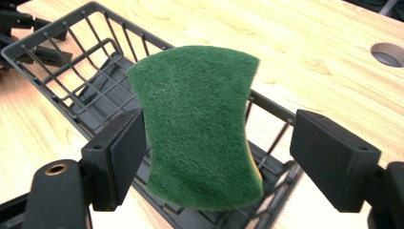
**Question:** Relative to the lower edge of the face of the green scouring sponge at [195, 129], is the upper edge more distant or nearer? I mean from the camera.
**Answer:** nearer

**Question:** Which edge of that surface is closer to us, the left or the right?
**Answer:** right

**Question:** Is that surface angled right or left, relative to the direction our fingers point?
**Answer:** left

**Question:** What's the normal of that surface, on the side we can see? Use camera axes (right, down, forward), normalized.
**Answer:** x=-0.17, y=0.17, z=-0.97

